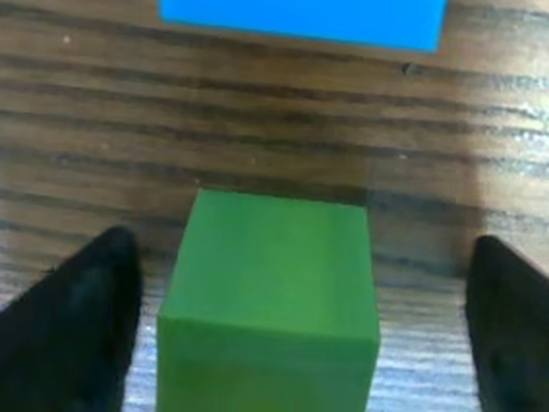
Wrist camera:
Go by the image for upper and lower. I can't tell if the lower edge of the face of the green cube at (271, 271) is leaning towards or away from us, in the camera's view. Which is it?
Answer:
Towards.
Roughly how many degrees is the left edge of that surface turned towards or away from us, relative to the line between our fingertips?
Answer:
6 degrees towards.
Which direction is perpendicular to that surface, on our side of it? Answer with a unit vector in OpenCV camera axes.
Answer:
x=0.11, y=-0.83, z=-0.55
